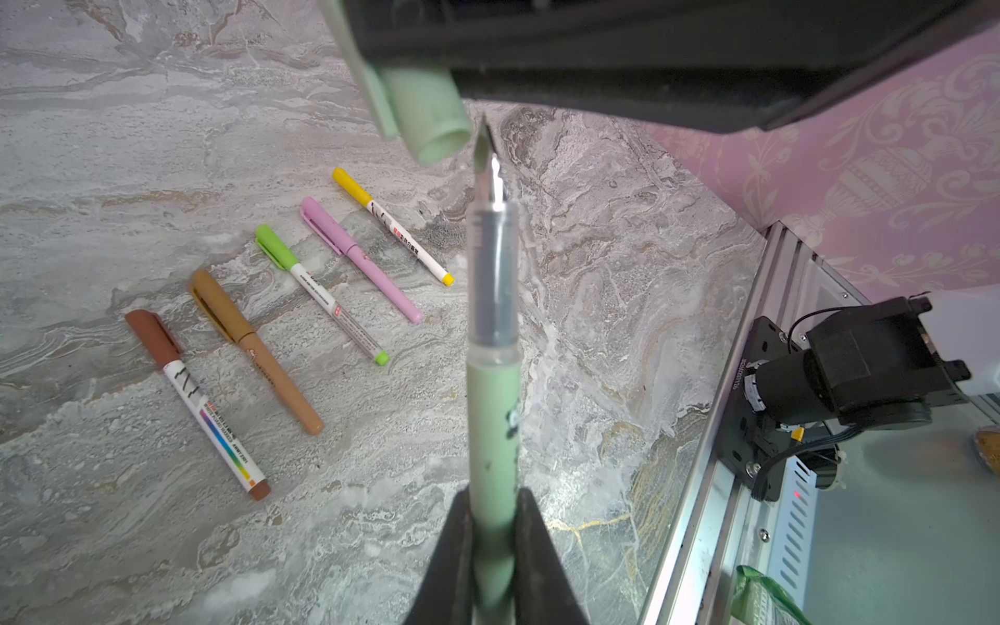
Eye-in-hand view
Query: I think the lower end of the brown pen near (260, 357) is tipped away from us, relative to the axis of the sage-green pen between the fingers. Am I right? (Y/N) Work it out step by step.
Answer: Ends: lower (321, 431); upper (191, 273)
Axis, upper to lower (right, down, forward): x=0.69, y=0.72, z=-0.06
Other ends: lower (495, 624); upper (489, 117)
Other axis, upper to lower: x=0.01, y=0.98, z=0.20
Result: N
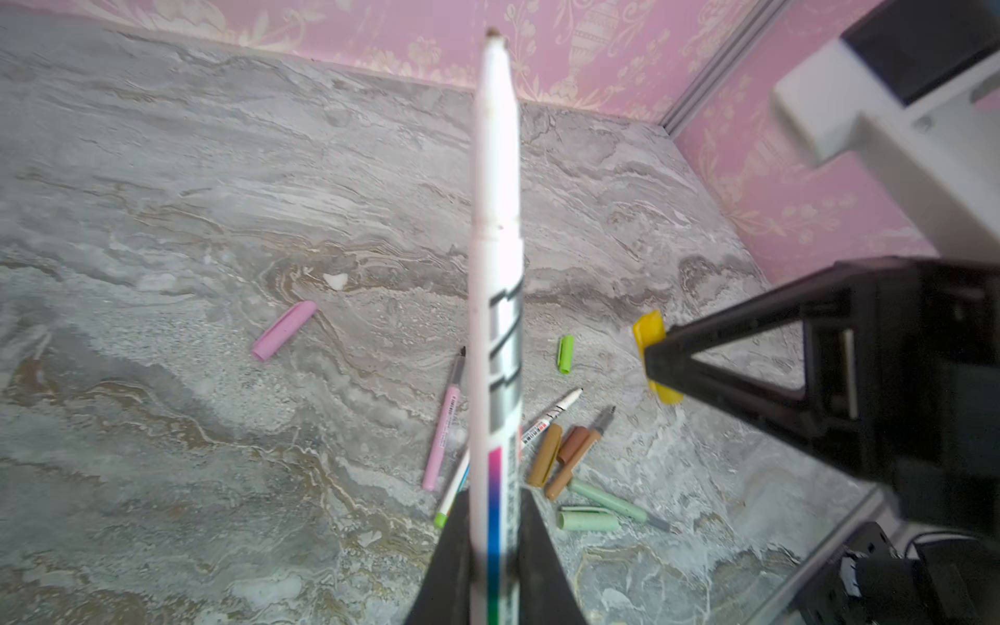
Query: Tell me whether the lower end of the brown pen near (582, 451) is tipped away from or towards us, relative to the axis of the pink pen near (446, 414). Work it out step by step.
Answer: Ends: lower (547, 498); upper (615, 407)
Axis, upper to lower (right, down, forward): x=-0.67, y=0.43, z=-0.61
Other ends: lower (427, 490); upper (463, 347)
Other axis, upper to lower: x=-0.17, y=0.80, z=-0.57
Result: Towards.
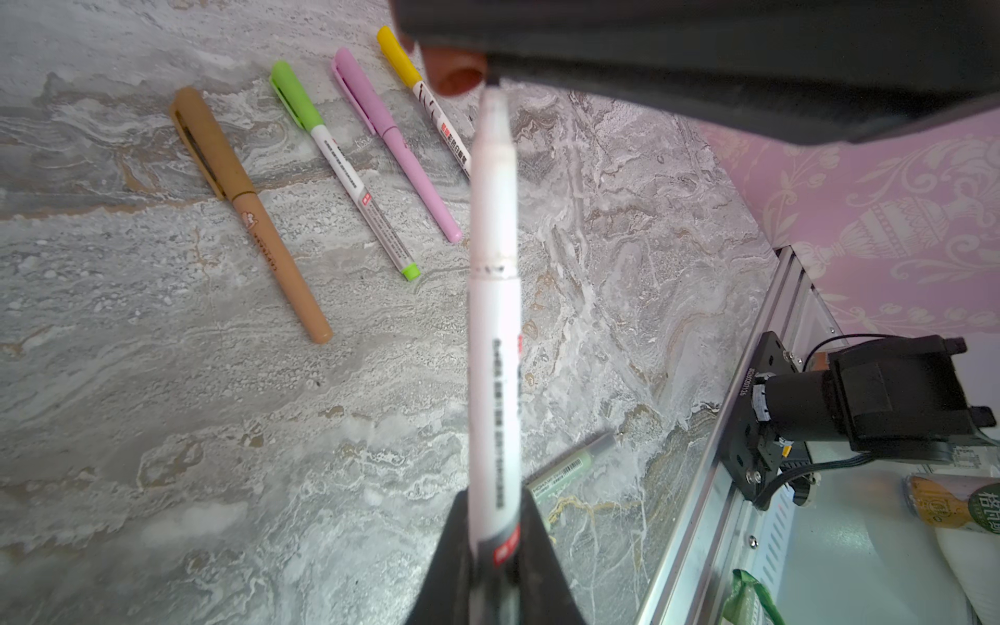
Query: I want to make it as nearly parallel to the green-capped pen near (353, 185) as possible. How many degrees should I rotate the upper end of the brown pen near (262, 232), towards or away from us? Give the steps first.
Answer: Ends: upper (177, 89); lower (326, 341)
Axis, lower to upper (right, down, forward): x=-0.52, y=-0.85, z=-0.06
Other ends: upper (273, 64); lower (415, 278)
Other axis, lower to upper: x=-0.56, y=-0.82, z=-0.12
Result: Turn it 1 deg towards us.
